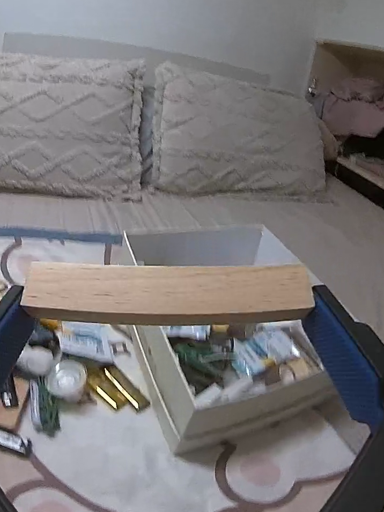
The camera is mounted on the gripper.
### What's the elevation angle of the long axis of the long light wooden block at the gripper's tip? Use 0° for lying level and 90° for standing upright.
8 degrees

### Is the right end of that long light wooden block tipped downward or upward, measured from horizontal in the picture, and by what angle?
0 degrees

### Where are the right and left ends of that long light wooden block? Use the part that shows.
(311, 290) and (22, 289)

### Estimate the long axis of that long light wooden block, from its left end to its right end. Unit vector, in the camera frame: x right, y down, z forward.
x=1.00, y=0.00, z=0.08

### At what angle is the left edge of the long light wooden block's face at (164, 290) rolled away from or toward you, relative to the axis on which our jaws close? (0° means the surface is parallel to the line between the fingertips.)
away from me by 1 degree

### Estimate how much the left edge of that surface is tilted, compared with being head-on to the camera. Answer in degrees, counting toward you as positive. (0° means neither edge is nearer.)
0

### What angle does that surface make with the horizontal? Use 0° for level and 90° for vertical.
29 degrees

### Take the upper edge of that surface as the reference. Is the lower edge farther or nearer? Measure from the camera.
nearer

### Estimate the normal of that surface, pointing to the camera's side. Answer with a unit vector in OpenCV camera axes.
x=0.07, y=-0.47, z=-0.88

